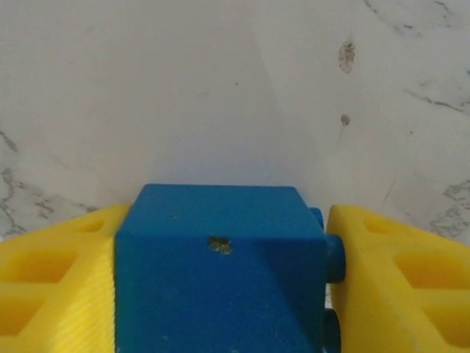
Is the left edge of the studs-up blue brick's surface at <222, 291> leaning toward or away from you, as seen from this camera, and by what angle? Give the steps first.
Normal (right, down, forward): [0.03, 0.19, -0.98]
Result: 0°
